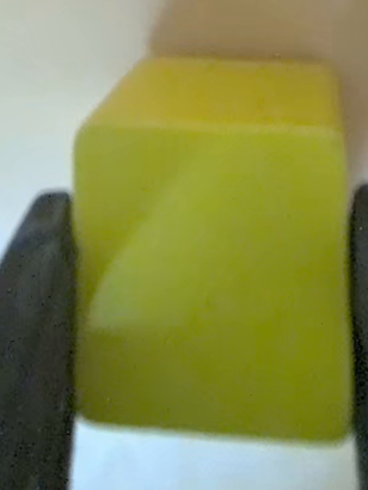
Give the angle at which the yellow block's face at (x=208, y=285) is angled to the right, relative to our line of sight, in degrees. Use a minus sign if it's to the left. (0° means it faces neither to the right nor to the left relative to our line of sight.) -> -6
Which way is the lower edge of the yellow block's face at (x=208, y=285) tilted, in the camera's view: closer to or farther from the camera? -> farther from the camera
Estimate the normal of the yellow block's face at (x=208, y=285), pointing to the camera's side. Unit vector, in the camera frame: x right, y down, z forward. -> [-0.13, 0.39, -0.91]
